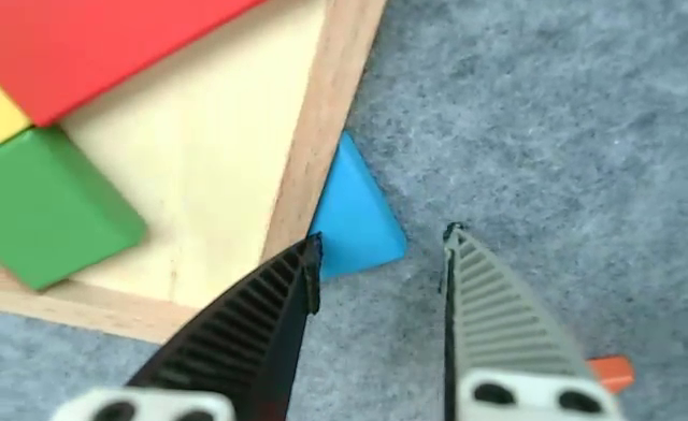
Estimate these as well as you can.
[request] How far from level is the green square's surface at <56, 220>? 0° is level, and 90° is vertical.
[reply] 2°
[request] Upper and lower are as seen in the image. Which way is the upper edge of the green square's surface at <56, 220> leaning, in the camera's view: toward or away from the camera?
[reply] toward
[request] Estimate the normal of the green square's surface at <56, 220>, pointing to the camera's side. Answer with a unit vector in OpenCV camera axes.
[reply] (-0.02, 0.56, -0.83)
